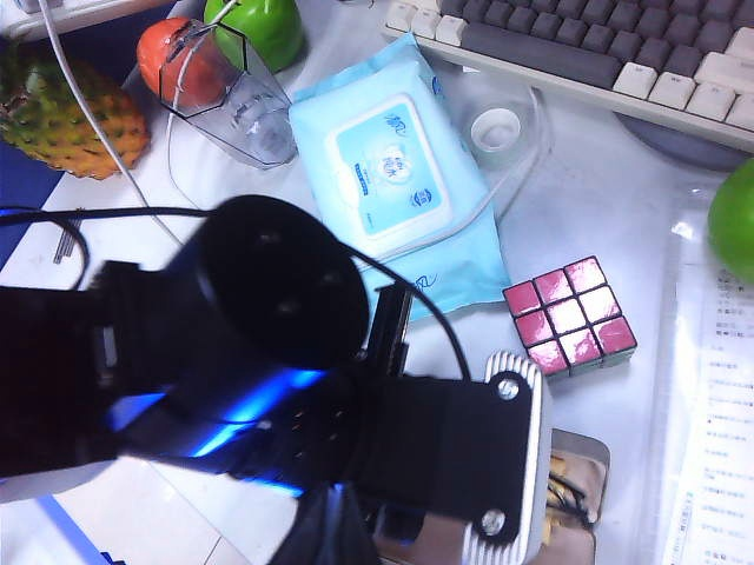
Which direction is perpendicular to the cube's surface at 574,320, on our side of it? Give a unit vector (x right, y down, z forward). (-0.32, -0.25, -0.91)
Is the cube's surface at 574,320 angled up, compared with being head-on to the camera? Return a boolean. True
